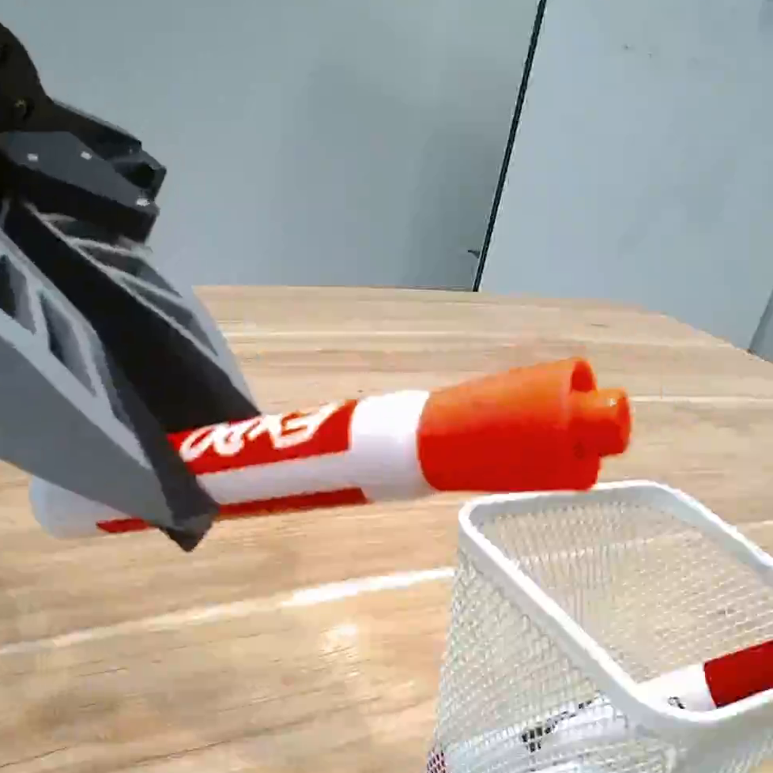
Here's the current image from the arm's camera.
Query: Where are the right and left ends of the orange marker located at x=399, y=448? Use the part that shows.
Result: x=630, y=421 and x=179, y=478
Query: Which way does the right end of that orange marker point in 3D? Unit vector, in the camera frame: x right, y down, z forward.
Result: (0.87, -0.14, -0.46)
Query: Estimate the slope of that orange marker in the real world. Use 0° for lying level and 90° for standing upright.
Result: 27°
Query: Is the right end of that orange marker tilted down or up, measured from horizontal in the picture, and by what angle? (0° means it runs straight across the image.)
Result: 7° up
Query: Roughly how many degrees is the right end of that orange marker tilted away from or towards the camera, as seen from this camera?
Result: 30° towards
